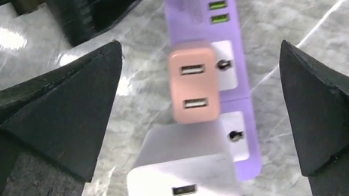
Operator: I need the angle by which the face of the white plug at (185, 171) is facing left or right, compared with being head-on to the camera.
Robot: Left by 1°.
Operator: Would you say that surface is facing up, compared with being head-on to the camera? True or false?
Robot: False.
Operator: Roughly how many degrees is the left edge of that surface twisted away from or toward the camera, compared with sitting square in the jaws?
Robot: Toward the camera by 4°.
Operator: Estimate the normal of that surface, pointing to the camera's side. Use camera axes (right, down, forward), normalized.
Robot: x=-0.05, y=0.20, z=-0.98
